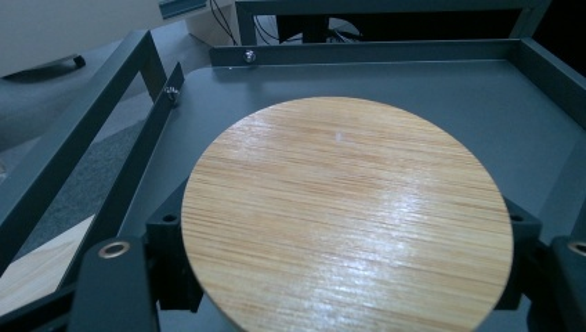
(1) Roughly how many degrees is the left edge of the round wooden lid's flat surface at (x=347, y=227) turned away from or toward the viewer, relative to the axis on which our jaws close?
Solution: away from the viewer by 2 degrees
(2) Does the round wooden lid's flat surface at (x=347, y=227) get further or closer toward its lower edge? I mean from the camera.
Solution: closer
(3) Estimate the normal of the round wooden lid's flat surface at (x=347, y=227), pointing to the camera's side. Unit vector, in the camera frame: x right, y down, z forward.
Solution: [-0.04, -0.62, -0.78]
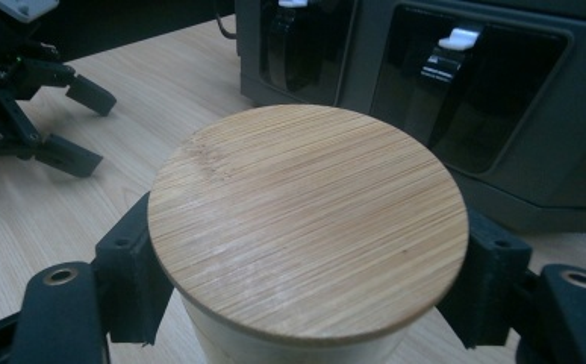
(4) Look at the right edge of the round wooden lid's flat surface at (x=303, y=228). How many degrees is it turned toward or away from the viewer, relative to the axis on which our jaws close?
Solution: 0 degrees
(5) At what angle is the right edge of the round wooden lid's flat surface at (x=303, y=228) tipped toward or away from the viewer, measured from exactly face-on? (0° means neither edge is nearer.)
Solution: away from the viewer by 6 degrees
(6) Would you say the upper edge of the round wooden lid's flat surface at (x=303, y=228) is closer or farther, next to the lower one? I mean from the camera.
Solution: farther
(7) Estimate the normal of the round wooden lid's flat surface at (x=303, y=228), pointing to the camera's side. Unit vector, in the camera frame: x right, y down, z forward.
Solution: [0.06, -0.72, -0.70]
